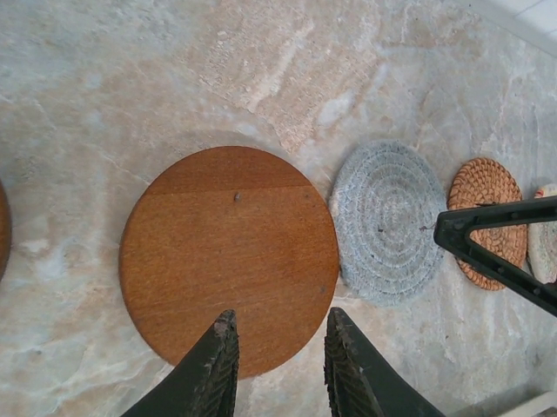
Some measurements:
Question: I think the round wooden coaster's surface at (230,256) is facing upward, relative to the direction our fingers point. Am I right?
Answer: Yes

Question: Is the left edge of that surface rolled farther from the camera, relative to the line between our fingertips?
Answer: No

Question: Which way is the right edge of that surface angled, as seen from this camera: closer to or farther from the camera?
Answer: Farther from the camera

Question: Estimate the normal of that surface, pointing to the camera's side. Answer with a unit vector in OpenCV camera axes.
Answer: (0.49, -0.10, -0.87)

